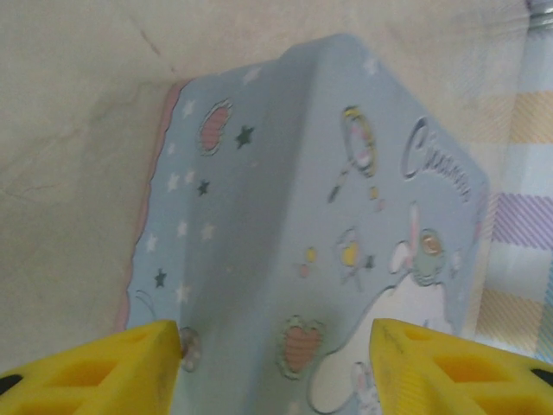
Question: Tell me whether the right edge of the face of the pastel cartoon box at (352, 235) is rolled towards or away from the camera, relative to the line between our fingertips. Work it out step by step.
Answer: Normal (right, down, forward): [0.71, 0.14, -0.69]
Line between the fingertips: [1.00, -0.01, 0.01]
Result: Away from the camera.

